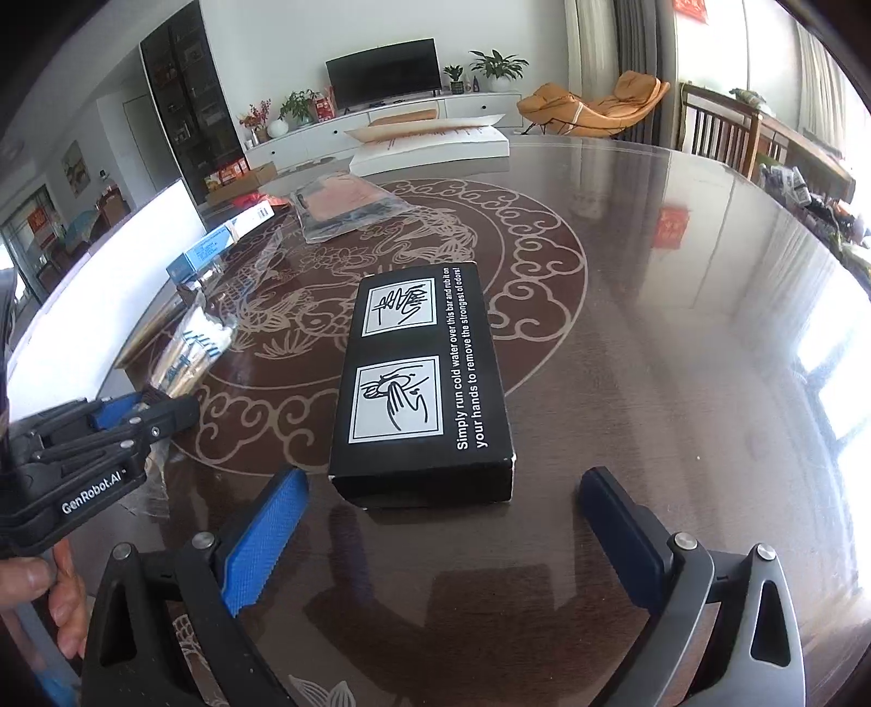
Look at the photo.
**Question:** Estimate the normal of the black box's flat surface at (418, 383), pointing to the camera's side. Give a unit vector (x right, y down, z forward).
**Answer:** [-0.15, -0.67, -0.73]

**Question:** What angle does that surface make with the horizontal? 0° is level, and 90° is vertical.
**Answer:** 2 degrees

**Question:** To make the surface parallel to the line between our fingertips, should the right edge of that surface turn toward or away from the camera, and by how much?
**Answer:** turn it 8 degrees away from the camera

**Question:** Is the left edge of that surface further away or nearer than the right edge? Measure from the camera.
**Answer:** further away

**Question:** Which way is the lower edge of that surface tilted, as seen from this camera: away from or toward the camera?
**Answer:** toward the camera

